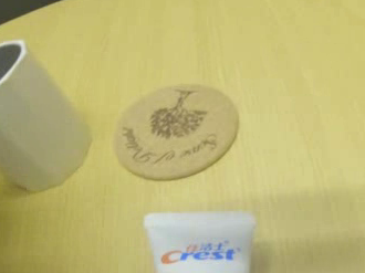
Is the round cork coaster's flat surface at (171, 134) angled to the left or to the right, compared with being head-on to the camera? left
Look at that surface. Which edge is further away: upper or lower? upper
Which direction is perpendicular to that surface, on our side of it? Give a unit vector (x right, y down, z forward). (-0.23, -0.61, -0.75)
